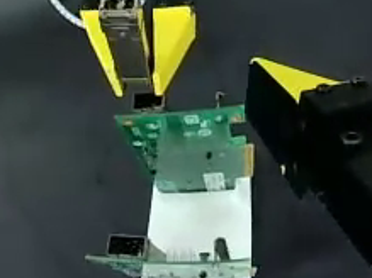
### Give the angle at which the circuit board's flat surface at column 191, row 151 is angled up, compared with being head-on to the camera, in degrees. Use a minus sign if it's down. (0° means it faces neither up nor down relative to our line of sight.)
-65

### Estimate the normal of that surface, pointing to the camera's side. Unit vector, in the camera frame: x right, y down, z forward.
x=0.00, y=0.89, z=-0.46

